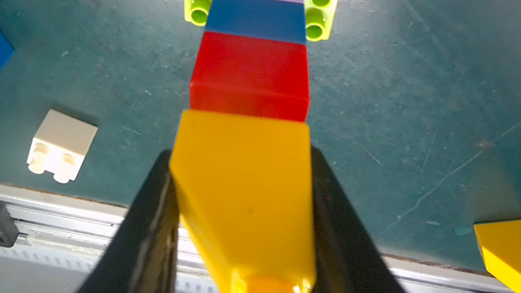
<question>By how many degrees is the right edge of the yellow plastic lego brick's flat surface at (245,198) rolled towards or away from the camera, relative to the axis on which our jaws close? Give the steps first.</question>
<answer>Normal (right, down, forward): x=0.03, y=-0.40, z=-0.91
Line between the fingertips: x=1.00, y=-0.01, z=0.07
Result: towards the camera by 2°</answer>
